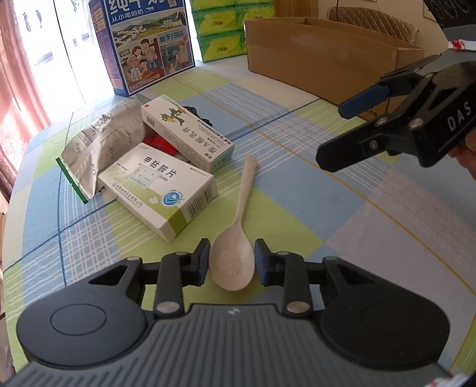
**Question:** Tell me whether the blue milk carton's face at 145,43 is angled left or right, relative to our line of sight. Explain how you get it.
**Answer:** Normal (right, down, forward): (0.77, 0.44, -0.47)
Result: right

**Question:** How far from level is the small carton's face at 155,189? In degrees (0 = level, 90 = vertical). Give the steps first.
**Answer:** Normal (right, down, forward): (-0.06, -0.66, -0.75)
Up: (-0.09, -0.67, -0.74)
Result: 1 deg

